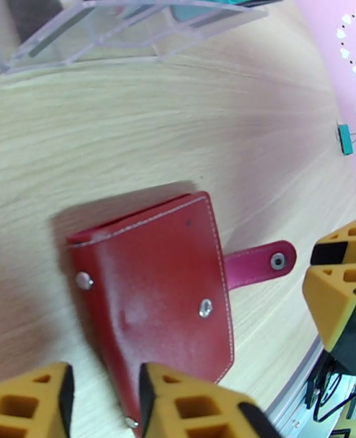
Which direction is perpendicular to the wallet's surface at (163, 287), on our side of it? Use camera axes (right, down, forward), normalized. x=0.71, y=-0.06, z=-0.70
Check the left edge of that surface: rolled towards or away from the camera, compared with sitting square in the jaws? Towards.
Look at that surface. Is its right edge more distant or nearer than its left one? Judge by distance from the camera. More distant.
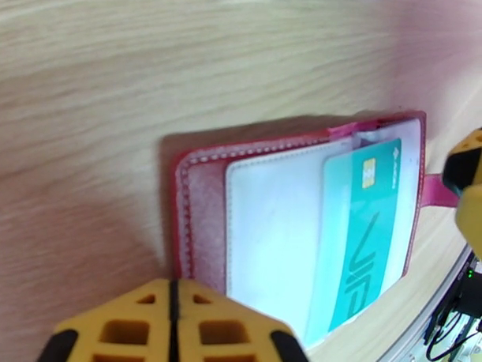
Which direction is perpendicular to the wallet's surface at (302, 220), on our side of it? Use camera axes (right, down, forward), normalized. x=0.52, y=0.18, z=-0.83
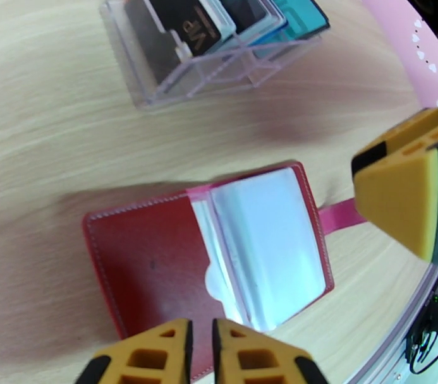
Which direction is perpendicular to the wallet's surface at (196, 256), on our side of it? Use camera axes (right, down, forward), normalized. x=0.44, y=-0.18, z=-0.88
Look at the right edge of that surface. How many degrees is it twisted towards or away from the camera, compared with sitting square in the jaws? Away by 21°.
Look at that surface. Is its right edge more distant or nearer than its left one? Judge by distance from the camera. More distant.
